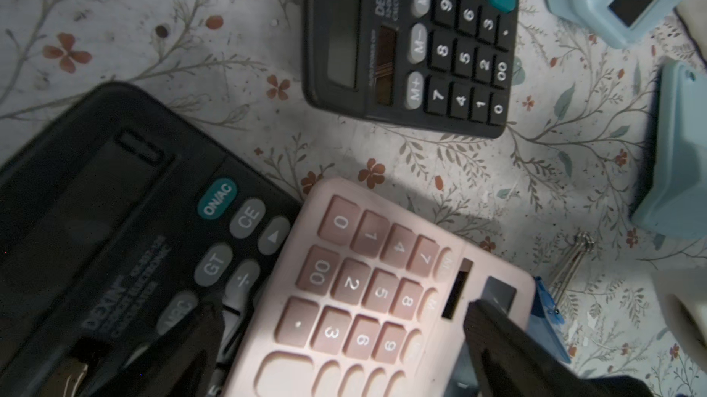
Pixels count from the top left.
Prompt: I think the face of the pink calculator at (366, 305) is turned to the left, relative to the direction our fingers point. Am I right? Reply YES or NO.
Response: NO

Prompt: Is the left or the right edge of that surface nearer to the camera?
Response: The left edge.

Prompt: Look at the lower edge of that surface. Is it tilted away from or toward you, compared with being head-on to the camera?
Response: Away from me.

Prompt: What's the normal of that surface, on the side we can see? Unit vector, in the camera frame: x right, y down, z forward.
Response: x=0.37, y=0.17, z=-0.91

